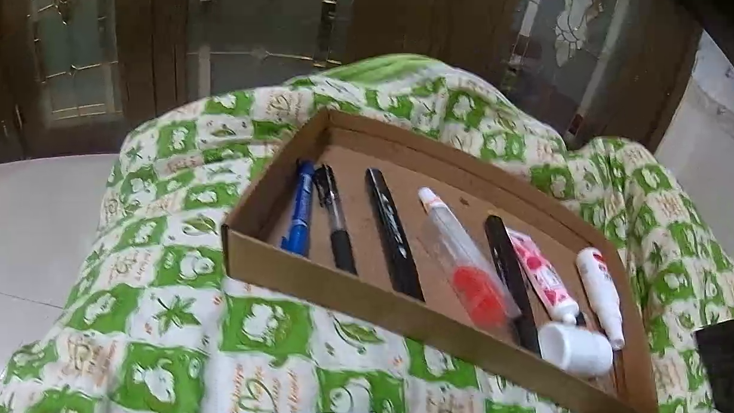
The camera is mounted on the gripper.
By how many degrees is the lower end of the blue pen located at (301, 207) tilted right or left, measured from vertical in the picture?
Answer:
left by 7 deg
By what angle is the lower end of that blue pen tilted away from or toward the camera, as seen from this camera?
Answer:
toward by 56 deg
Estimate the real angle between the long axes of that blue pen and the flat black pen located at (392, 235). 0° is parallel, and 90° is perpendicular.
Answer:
7 deg
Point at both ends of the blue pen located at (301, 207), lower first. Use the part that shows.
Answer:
(295, 255) and (307, 160)
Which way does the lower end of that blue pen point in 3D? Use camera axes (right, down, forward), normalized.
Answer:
x=0.04, y=0.57, z=-0.82
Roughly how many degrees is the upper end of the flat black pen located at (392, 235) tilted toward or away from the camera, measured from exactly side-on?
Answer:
away by 48 deg
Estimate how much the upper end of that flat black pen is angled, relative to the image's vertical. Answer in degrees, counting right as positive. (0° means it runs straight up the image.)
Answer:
-16
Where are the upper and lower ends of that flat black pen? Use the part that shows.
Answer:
(370, 167) and (410, 304)
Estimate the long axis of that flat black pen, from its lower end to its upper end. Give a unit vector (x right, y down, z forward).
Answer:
x=-0.14, y=-0.61, z=0.78
